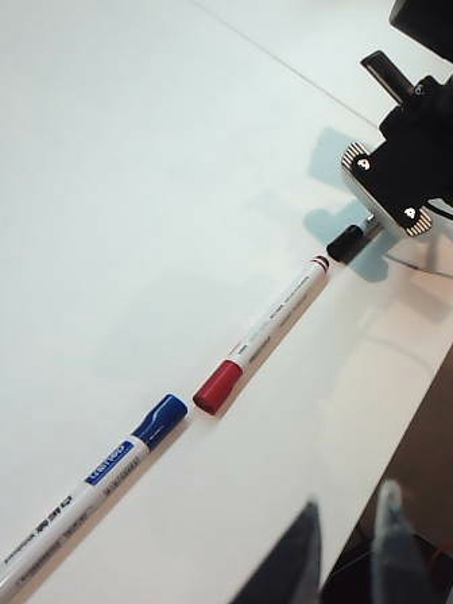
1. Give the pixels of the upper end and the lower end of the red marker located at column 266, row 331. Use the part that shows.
column 329, row 261 and column 199, row 407
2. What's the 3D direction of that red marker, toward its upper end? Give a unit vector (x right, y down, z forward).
[0.60, -0.62, 0.51]
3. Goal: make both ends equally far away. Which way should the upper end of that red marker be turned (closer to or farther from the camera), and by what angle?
turn it closer to the camera by 32 degrees
